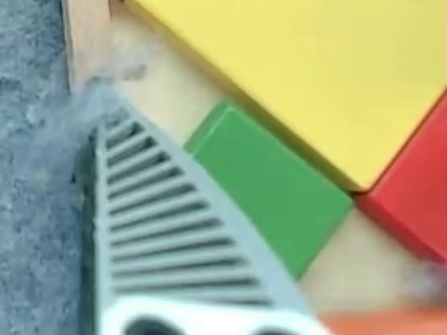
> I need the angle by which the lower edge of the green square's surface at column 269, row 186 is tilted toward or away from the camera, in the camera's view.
Toward the camera by 1°.
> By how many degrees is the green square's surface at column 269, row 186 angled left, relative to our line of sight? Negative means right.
-22
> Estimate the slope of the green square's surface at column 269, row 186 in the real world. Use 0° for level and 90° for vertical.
2°.
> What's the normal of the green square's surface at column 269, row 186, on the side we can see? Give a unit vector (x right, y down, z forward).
[0.32, -0.04, -0.95]
